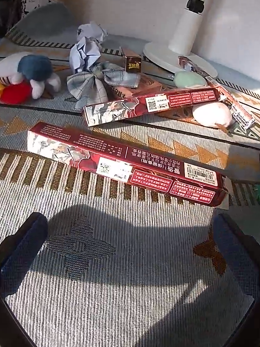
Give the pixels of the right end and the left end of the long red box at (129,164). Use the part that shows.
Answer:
(232,194) and (27,133)
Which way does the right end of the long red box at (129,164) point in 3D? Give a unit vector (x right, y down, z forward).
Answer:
[0.95, 0.28, 0.10]
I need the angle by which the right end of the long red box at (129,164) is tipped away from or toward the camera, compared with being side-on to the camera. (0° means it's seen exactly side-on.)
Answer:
Away by 7°.
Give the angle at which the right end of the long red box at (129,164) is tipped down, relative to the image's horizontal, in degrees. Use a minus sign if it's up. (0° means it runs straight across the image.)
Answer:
17
